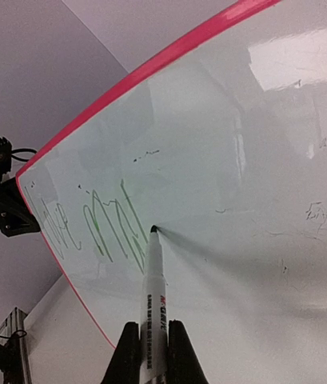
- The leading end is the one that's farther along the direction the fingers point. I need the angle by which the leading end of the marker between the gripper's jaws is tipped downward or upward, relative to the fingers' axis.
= 4 degrees downward.
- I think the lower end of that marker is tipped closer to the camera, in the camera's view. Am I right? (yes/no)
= Yes.
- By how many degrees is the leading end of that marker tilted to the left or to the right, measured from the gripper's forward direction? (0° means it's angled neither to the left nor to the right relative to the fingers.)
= 0 degrees.
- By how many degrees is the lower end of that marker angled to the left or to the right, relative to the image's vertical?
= 0 degrees.
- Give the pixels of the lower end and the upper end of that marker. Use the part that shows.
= column 153, row 383 and column 154, row 226
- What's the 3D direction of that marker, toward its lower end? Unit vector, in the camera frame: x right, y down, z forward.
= (0.03, 0.38, -0.92)
